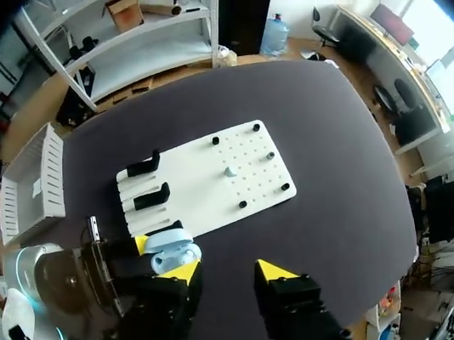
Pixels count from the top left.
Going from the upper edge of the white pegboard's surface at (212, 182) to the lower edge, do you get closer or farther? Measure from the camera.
Closer.

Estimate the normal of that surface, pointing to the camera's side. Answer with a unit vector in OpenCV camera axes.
(0.04, -0.32, -0.95)

